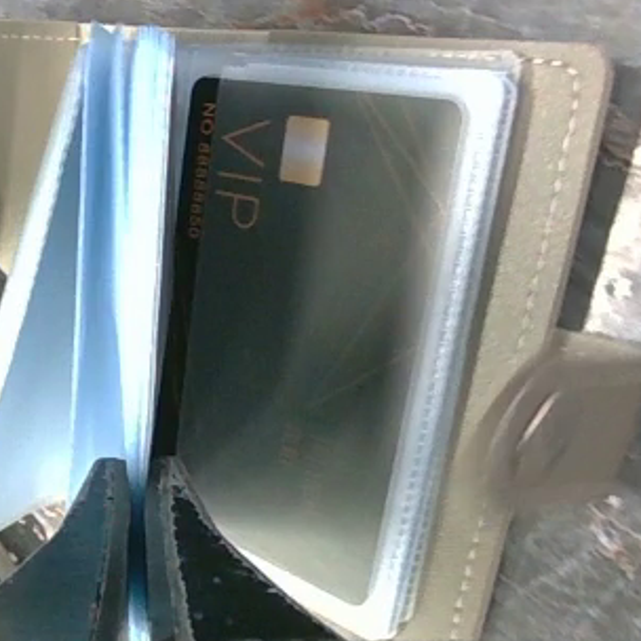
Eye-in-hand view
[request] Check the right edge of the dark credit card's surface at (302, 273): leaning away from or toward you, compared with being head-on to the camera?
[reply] toward
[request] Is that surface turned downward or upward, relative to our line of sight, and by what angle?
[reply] down by 2°
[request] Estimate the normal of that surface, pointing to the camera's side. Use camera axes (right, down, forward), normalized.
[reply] [-0.47, 0.07, -0.88]
